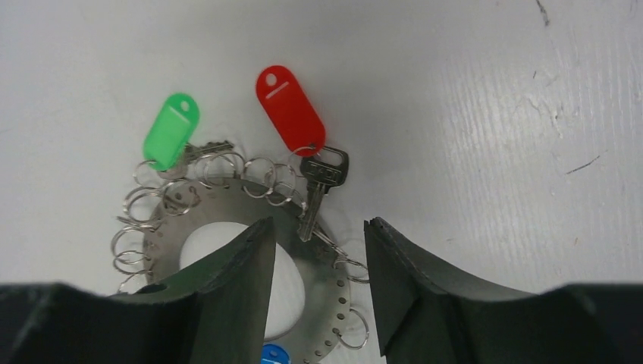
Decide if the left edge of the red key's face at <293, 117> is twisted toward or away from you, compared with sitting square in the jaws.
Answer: Away.
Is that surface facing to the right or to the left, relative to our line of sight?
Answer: Left.
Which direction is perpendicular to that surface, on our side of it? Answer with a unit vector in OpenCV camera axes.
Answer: (-0.23, 0.26, -0.94)
